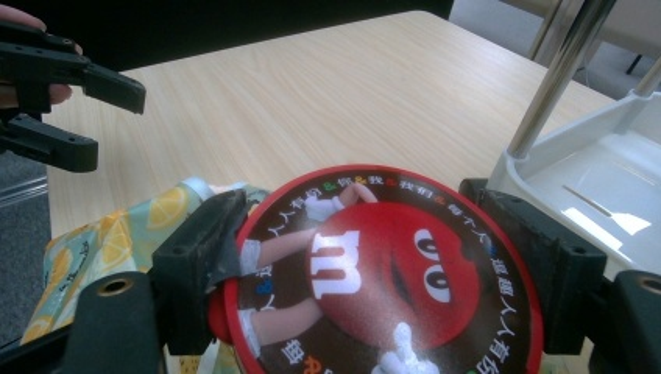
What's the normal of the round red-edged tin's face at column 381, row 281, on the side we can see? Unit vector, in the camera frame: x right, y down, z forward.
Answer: (0.08, -0.64, -0.77)
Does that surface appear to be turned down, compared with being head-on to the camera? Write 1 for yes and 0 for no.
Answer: 0
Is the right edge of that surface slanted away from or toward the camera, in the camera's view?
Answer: Away.
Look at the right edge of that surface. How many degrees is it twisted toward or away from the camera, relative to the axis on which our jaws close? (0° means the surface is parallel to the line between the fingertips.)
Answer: 4° away.
